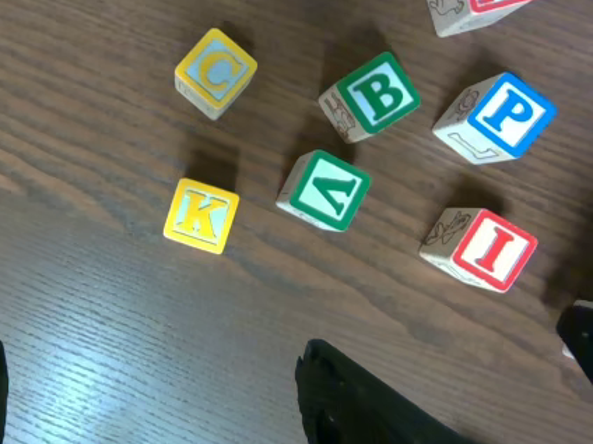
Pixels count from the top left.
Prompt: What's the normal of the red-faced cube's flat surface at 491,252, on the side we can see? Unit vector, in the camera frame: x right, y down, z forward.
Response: (0.23, 0.03, -0.97)

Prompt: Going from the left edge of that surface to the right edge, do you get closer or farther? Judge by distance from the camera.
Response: farther

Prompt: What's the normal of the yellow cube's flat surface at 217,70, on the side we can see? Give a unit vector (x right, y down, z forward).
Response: (0.23, 0.06, -0.97)

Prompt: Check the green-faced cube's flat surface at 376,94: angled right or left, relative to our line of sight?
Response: right

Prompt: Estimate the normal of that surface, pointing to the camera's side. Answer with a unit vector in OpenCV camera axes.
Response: (0.22, 0.03, -0.97)

